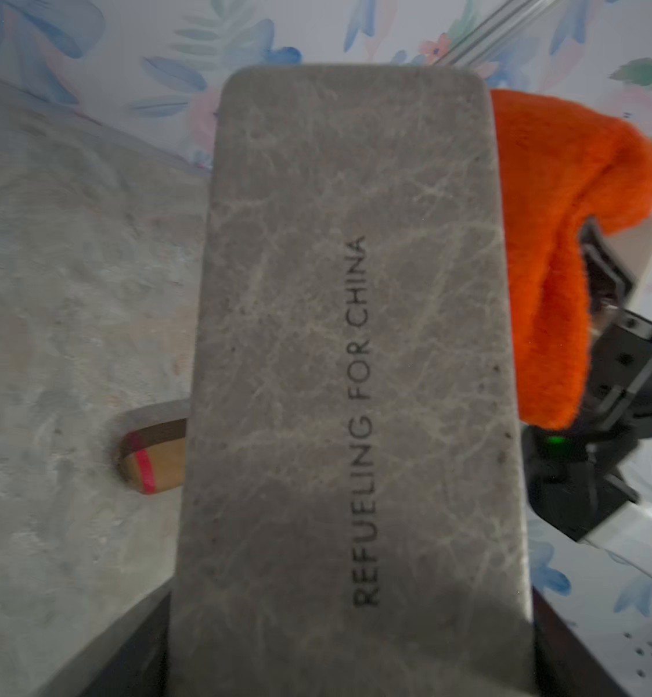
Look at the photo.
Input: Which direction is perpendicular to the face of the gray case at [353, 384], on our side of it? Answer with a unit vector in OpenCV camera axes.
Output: (-0.07, -0.28, -0.96)
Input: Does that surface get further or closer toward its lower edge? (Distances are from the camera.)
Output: closer
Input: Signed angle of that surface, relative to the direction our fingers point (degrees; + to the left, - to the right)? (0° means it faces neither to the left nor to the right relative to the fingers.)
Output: 0
